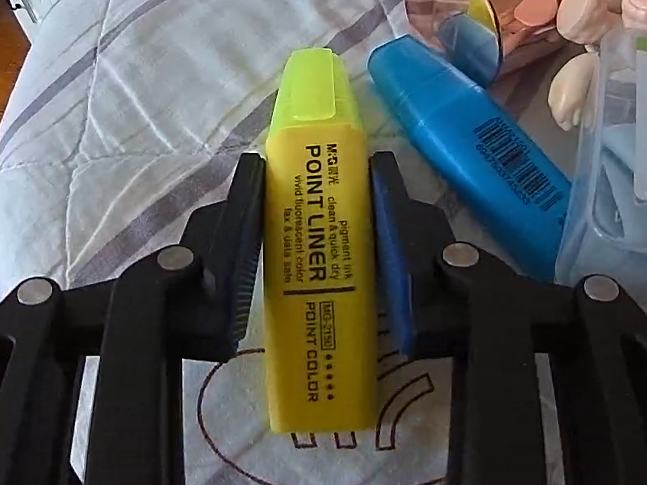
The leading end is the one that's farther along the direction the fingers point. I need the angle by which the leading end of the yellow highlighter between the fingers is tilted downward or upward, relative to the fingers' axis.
up by 38°
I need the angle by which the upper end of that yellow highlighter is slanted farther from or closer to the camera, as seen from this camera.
farther by 16°
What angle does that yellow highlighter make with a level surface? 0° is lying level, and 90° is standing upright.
10°
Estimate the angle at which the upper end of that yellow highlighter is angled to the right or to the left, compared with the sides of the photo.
left by 2°
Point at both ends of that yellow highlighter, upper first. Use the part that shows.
column 311, row 49 and column 326, row 432
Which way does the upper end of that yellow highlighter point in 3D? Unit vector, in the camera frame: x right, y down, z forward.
[-0.04, -0.97, 0.23]
